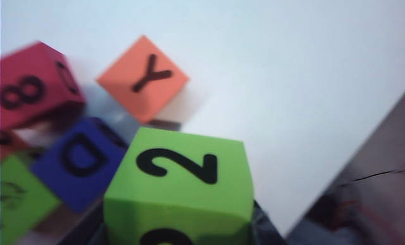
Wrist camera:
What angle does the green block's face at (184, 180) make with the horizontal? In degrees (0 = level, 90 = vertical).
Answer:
69 deg.
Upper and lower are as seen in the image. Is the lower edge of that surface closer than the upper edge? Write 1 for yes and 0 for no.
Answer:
1
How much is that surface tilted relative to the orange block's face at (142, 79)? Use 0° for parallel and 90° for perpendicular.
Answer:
66 deg.
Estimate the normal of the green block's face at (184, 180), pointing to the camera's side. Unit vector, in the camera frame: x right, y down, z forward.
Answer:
(0.18, -0.90, -0.40)
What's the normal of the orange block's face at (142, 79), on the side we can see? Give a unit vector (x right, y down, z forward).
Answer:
(0.13, 0.02, -0.99)
